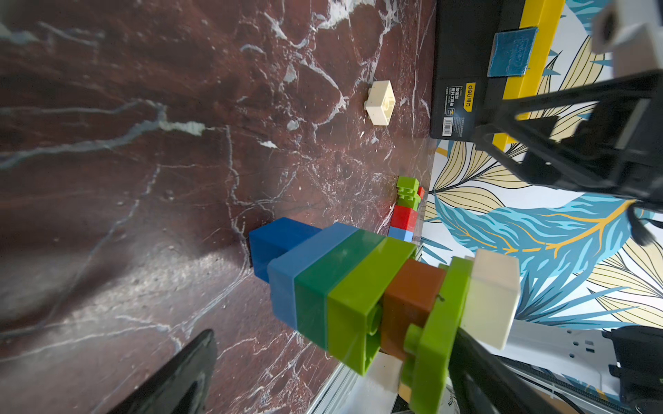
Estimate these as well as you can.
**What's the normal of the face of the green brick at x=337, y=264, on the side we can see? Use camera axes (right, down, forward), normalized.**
x=-0.03, y=-0.92, z=-0.39

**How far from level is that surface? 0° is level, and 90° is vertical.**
89°

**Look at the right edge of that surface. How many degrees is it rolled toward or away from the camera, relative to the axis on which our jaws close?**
2° toward the camera

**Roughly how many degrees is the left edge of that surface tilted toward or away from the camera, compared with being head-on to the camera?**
2° away from the camera

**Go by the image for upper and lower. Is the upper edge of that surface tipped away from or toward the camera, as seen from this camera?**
away from the camera

